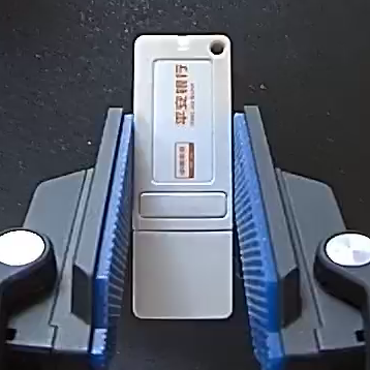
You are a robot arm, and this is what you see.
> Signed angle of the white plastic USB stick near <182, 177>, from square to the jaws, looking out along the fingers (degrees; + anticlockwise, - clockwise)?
-3
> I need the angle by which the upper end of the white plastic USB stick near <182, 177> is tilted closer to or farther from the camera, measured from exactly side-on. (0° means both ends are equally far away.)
3 degrees farther.
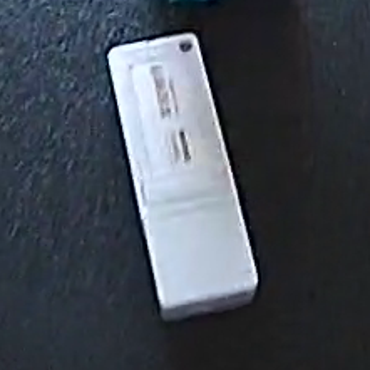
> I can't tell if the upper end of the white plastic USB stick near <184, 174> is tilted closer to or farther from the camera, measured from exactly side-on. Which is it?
Farther.
